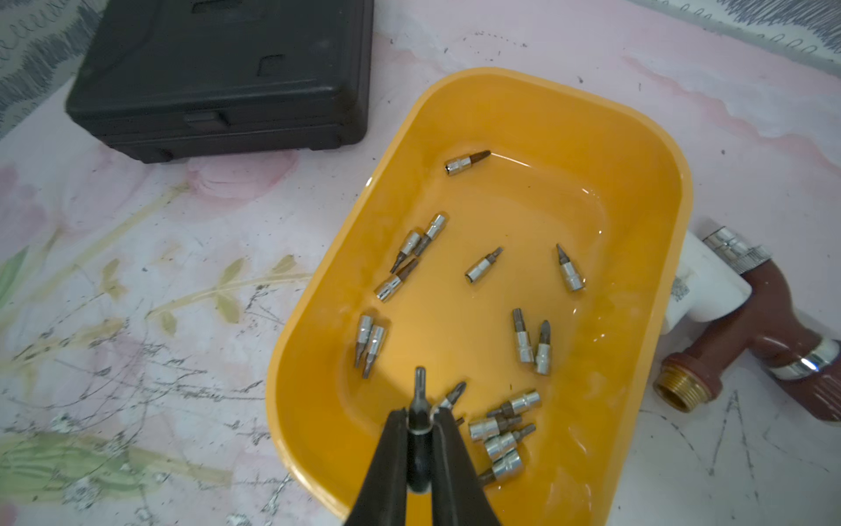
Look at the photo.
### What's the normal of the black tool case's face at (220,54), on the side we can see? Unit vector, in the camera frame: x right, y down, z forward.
[-0.09, -0.28, -0.96]

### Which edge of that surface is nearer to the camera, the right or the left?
The right edge

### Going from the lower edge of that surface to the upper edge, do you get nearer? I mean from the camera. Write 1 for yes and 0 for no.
0

